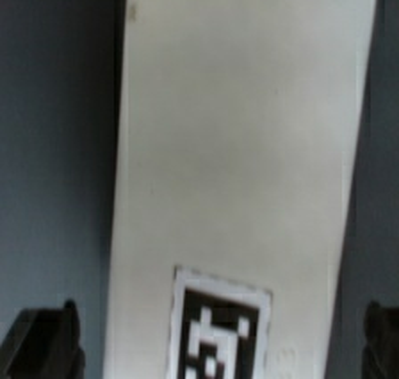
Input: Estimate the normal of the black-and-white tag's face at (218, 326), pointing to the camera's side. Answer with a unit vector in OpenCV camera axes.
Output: x=-0.01, y=0.12, z=-0.99
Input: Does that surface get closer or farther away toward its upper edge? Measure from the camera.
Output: closer
